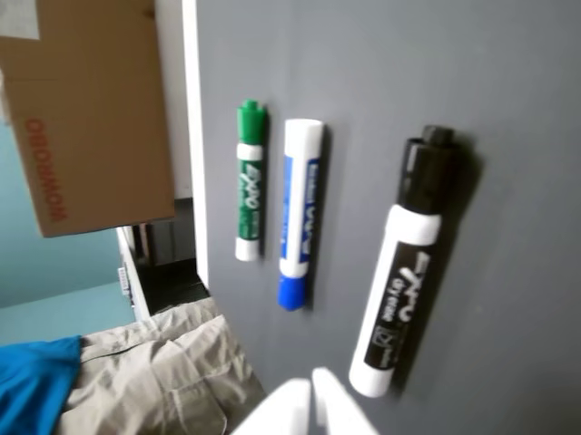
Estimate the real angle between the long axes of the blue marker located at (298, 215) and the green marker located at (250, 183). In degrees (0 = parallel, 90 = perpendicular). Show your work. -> Ends: upper (306, 119); lower (291, 310)
Axis, lower to upper (right, down, forward): (0.06, -0.91, -0.40)
Other ends: upper (250, 100); lower (249, 260)
Other axis, lower to upper: (0.06, -0.91, -0.41)
Result: 0 degrees
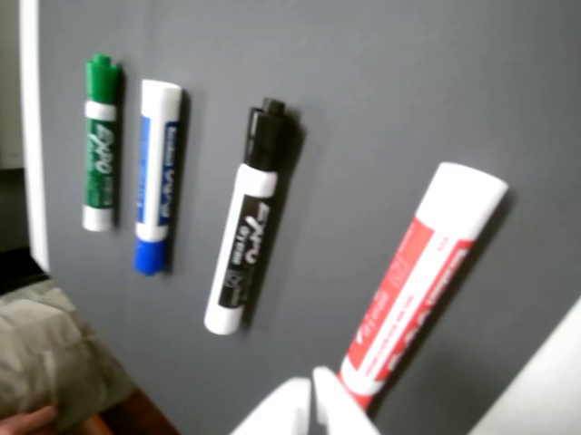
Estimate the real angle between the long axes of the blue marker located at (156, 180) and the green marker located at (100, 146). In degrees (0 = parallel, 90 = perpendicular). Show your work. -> Ends: upper (164, 82); lower (147, 275)
Axis, lower to upper (right, down, forward): (0.25, -0.89, -0.38)
Other ends: upper (103, 55); lower (98, 230)
Other axis, lower to upper: (0.26, -0.89, -0.38)
Result: 1 degree
